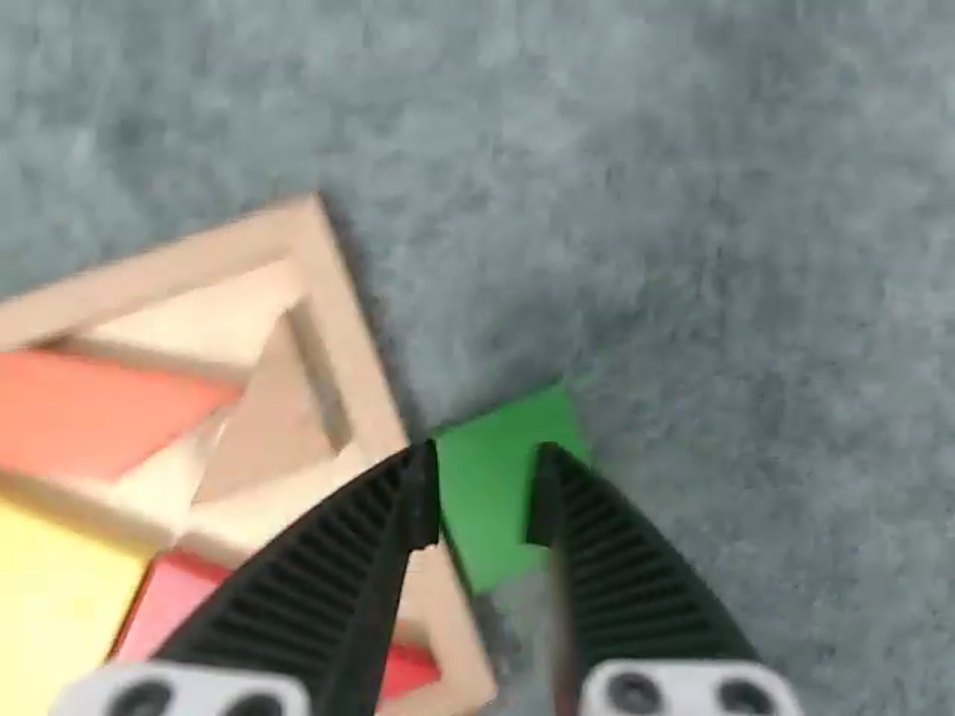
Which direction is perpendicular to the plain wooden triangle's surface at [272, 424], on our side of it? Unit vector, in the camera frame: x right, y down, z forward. x=0.06, y=0.02, z=-1.00
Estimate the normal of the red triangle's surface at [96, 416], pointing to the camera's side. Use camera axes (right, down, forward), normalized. x=0.07, y=0.02, z=-1.00
